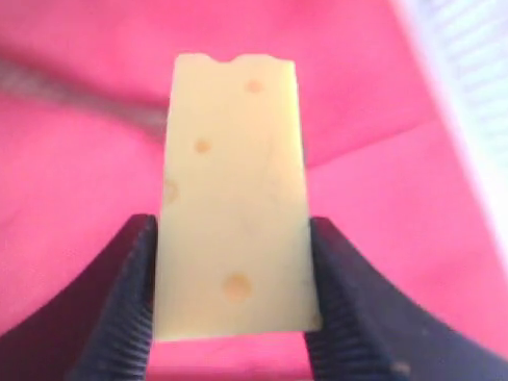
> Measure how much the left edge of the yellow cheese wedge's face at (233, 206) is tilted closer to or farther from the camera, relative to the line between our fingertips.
Farther by 4°.
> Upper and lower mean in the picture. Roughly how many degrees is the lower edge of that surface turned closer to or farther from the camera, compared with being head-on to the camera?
Closer by 23°.
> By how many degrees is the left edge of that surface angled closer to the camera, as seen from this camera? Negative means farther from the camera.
-2
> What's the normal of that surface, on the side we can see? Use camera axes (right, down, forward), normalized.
[0.00, -0.41, -0.91]
